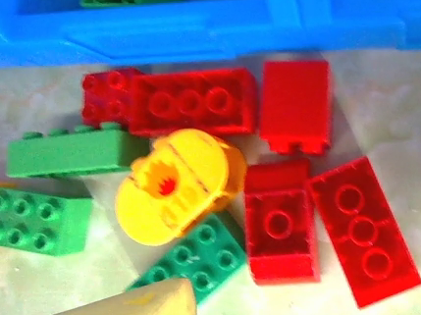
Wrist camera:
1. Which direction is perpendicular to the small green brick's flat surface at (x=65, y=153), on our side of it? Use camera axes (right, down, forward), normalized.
x=-0.41, y=-0.09, z=-0.91
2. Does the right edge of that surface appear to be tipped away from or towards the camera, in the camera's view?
towards
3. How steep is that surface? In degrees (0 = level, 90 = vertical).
1°
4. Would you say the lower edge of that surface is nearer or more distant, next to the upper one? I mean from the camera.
nearer
